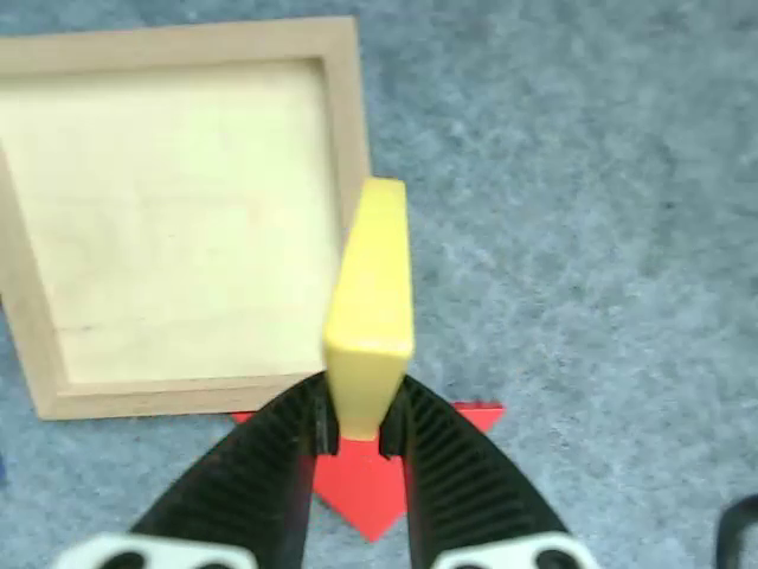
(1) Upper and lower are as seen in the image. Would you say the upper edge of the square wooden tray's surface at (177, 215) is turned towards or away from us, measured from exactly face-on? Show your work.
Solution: Normal (right, down, forward): (-0.01, 0.30, -0.95)
Result: towards us
